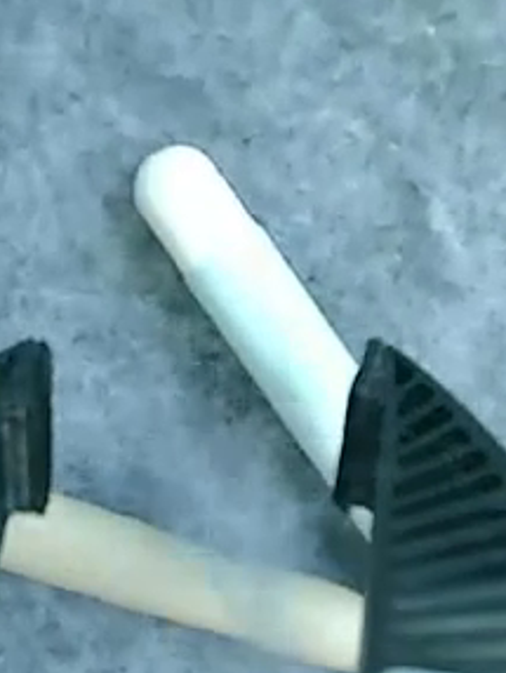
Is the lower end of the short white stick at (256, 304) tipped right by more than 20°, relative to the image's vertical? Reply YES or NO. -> YES
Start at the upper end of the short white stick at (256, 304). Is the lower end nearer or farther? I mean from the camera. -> farther
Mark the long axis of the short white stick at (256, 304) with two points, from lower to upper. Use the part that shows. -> (361, 468) and (157, 150)
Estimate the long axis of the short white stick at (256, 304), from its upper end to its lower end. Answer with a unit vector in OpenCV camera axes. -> (0.51, 0.79, 0.33)
